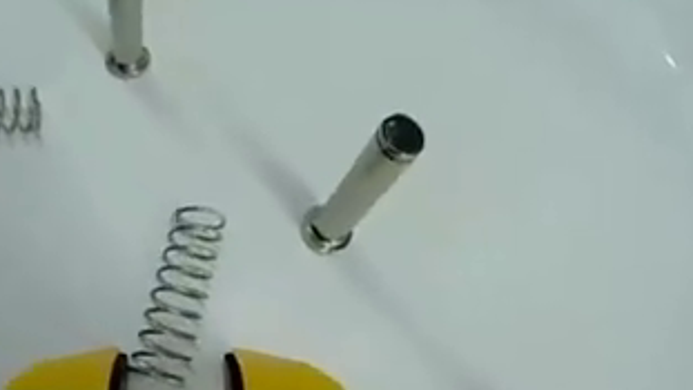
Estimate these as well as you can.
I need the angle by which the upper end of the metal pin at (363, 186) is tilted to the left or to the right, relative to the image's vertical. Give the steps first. Ends: upper (412, 121); lower (312, 249)
Result: 38 deg to the right
